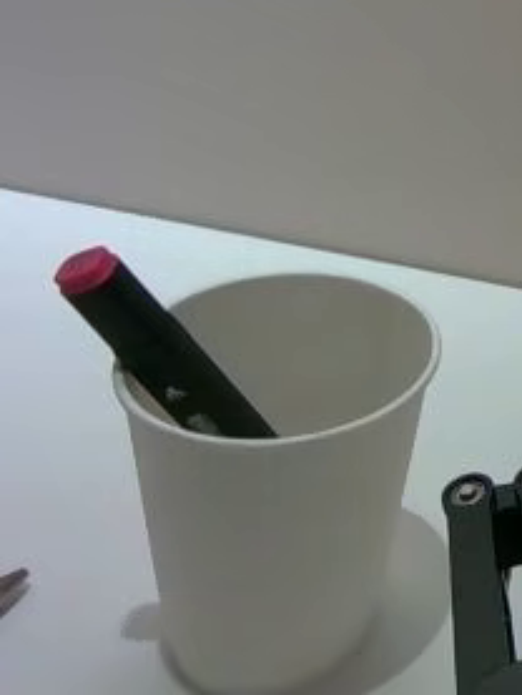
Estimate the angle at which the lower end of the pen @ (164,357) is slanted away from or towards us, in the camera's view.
24° away from us
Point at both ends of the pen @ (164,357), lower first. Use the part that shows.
(254,450) and (69,259)
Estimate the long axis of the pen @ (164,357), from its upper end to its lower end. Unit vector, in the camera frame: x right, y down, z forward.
x=0.57, y=0.69, z=0.45
